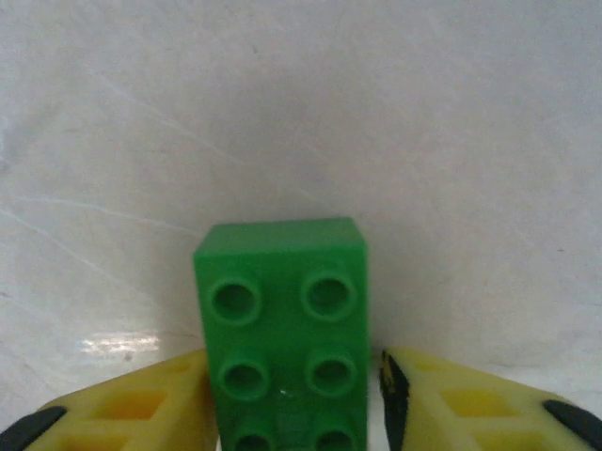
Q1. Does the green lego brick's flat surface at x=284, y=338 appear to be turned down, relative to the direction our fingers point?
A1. No.

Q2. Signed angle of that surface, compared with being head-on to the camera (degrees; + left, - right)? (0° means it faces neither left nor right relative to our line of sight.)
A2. 0

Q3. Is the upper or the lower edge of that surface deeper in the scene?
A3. Lower.

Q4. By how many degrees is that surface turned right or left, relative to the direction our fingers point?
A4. 2° right.

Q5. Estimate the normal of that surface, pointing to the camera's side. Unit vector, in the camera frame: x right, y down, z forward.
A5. [0.04, 0.25, -0.97]

